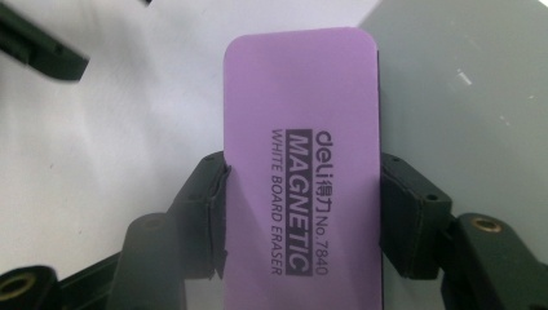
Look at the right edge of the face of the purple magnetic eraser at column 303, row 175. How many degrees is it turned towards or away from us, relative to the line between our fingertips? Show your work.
Normal (right, down, forward): [-0.14, -0.04, -0.99]
Line between the fingertips: [1.00, 0.01, 0.01]
Result: 9° towards
